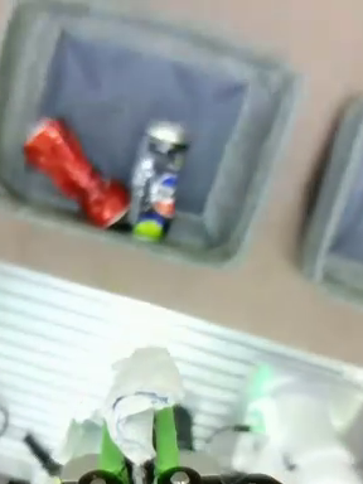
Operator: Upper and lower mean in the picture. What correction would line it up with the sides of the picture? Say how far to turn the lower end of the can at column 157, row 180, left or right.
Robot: Turn it right by 12 deg
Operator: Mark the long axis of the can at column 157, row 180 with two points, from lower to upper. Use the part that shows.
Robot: column 145, row 239 and column 169, row 121
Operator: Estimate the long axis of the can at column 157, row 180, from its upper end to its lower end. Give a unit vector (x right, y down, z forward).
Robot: x=-0.22, y=0.95, z=0.23
